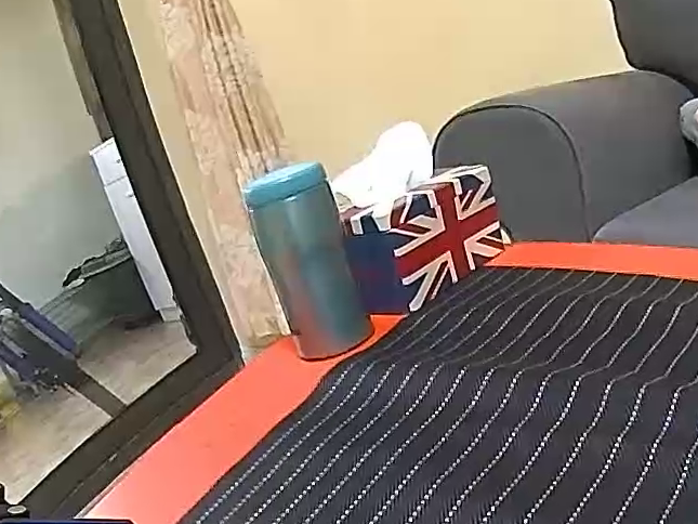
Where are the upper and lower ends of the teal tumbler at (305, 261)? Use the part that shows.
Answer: (279, 169) and (334, 355)
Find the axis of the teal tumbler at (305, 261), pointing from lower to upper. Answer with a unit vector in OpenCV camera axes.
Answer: (-0.26, -0.93, -0.27)
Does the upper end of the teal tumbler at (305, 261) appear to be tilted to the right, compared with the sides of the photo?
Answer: no
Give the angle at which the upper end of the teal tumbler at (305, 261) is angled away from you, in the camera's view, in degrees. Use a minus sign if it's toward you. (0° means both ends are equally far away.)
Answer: -15
